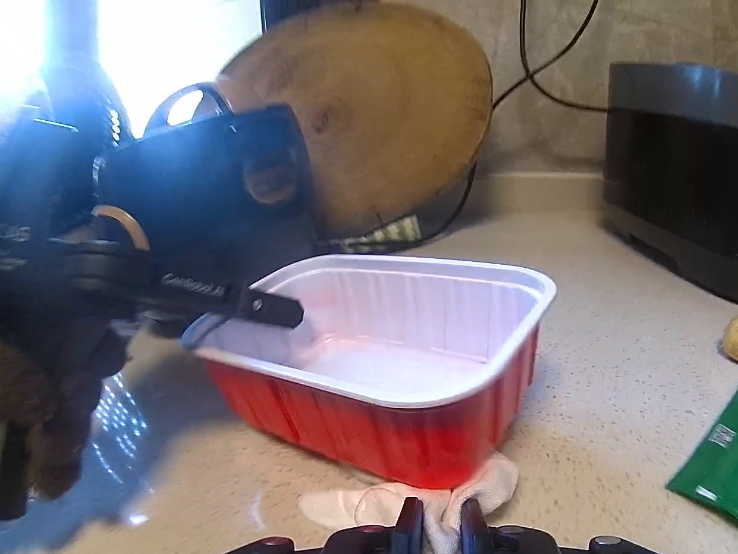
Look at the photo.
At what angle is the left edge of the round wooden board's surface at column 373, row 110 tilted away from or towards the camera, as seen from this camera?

14° away from the camera

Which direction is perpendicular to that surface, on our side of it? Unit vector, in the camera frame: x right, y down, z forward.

x=-0.23, y=0.03, z=-0.97

